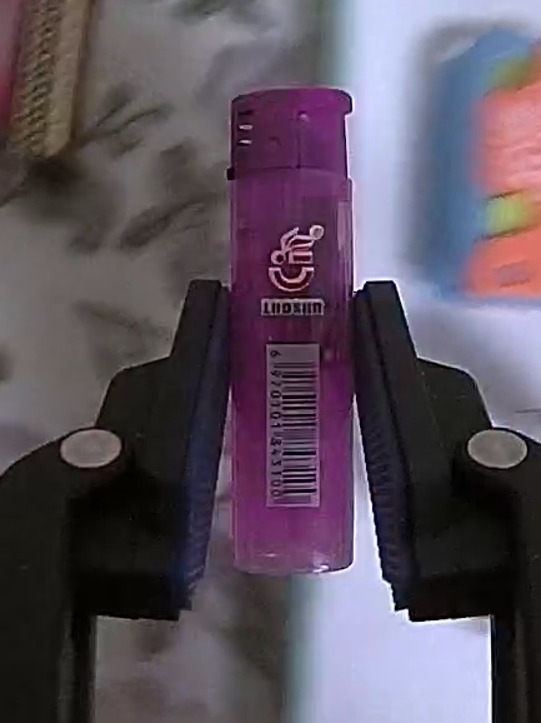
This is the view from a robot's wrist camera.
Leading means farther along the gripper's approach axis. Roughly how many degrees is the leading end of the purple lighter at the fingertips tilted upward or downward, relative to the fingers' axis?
63° up
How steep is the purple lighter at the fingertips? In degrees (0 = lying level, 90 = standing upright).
11°
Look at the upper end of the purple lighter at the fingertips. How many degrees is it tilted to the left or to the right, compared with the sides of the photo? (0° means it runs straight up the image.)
1° left
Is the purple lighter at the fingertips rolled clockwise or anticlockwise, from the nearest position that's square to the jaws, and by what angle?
1° anticlockwise
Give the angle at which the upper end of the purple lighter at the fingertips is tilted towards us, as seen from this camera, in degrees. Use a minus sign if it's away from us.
5
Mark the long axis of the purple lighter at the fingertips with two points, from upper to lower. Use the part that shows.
(x=287, y=88) and (x=292, y=573)
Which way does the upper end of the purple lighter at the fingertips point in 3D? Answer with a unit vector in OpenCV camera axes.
x=-0.01, y=-0.99, z=-0.12
